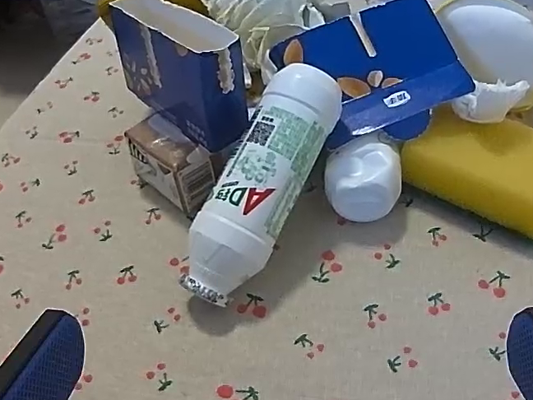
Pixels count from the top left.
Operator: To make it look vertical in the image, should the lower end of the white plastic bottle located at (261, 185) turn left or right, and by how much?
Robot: turn it 27 degrees right
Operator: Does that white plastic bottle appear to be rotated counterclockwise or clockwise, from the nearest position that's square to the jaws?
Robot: clockwise
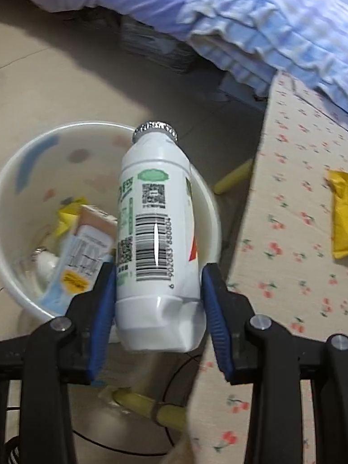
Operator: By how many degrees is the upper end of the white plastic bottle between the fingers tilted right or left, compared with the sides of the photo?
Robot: 1 degree left
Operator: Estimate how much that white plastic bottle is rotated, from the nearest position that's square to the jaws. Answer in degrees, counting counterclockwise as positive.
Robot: 1
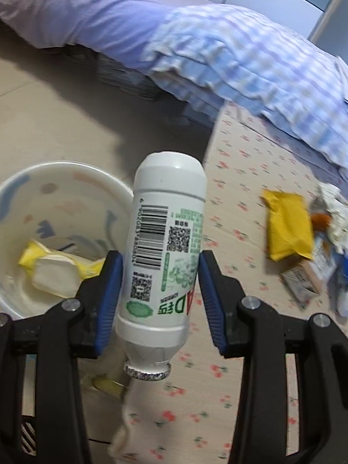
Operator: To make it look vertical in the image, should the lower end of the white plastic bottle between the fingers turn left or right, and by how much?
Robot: turn it 9 degrees right
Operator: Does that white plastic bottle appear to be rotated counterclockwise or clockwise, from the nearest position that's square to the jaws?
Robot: clockwise
